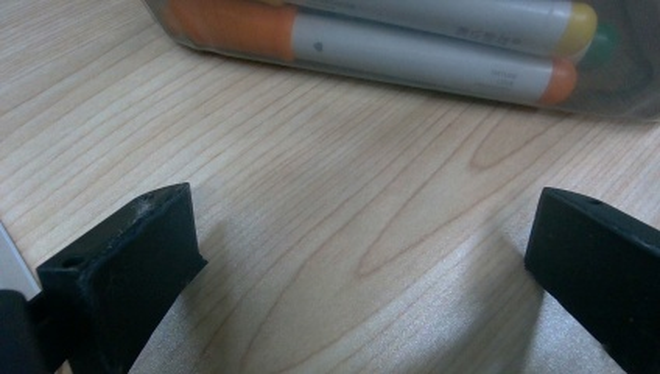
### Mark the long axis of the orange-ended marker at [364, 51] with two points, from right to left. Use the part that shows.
[572, 88] and [162, 17]

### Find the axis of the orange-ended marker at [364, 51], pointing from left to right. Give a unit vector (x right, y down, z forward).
[0.98, 0.18, -0.03]

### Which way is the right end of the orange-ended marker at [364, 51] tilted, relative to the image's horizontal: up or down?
Down

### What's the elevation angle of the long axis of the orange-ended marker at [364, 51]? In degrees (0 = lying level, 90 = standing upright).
2 degrees

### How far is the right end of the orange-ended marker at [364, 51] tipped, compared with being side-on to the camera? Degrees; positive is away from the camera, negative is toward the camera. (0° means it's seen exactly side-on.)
0

